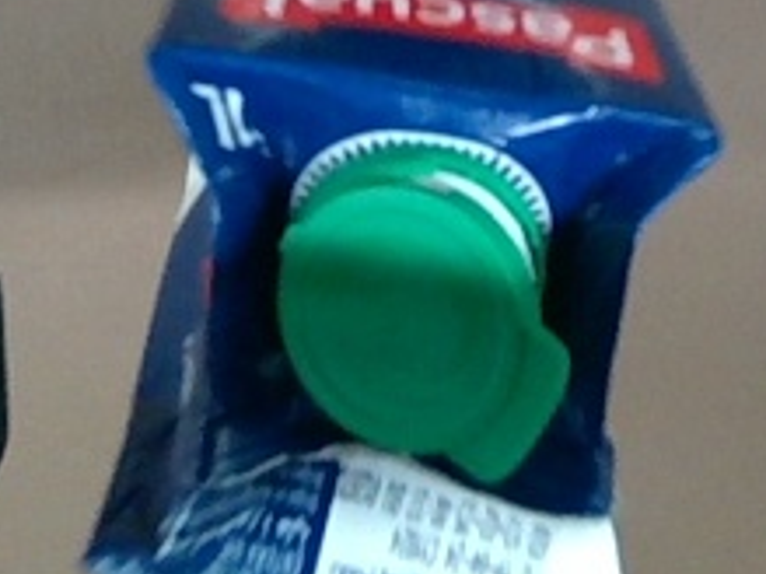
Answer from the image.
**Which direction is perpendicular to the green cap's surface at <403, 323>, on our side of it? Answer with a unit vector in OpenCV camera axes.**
x=-0.15, y=0.32, z=-0.94

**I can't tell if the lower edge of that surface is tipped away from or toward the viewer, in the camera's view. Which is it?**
away

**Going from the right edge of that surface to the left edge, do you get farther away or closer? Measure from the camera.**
farther away

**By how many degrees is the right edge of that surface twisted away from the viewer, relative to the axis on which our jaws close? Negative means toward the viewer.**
-4

